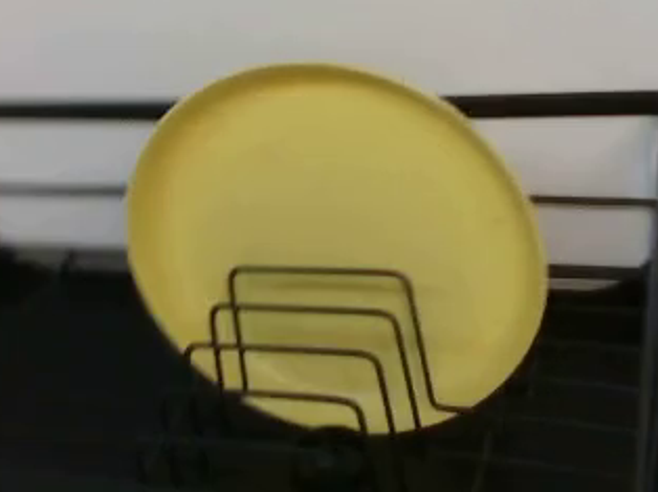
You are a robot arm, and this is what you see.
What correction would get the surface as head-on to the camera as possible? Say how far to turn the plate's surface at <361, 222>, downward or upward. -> turn it upward by 16 degrees
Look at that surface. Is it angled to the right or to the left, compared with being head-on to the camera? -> to the left
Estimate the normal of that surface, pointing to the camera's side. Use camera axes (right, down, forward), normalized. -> [-0.32, 0.28, -0.90]
